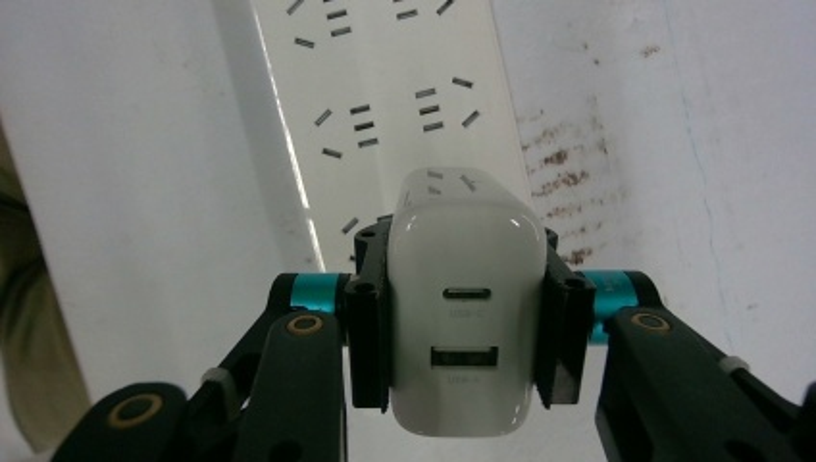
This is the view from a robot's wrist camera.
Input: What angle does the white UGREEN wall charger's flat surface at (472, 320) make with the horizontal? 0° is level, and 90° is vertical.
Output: 9°
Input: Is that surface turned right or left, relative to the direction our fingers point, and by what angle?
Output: 1° left
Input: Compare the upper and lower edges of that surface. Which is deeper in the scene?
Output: lower
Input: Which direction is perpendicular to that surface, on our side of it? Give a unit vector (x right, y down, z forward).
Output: [-0.01, 0.25, -0.97]
